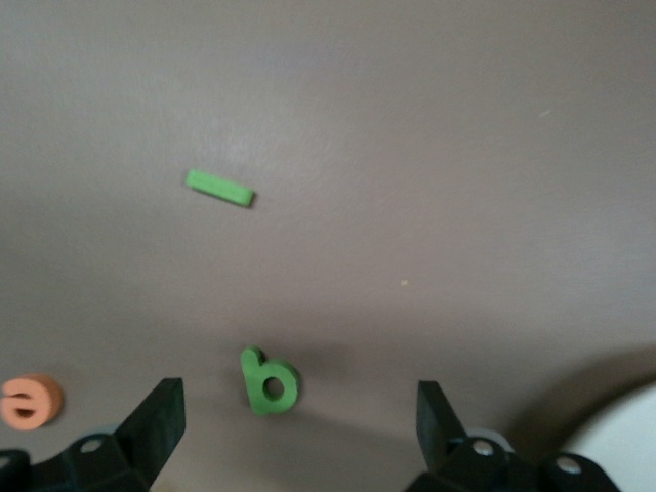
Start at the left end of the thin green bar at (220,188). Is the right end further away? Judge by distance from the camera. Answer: nope
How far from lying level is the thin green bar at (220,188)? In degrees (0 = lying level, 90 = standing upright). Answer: 2 deg
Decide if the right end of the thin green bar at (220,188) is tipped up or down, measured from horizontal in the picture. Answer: down
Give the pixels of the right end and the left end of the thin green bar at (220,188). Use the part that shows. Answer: (252,199) and (186,176)
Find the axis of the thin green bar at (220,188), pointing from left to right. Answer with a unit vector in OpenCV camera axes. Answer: (0.94, 0.33, -0.07)
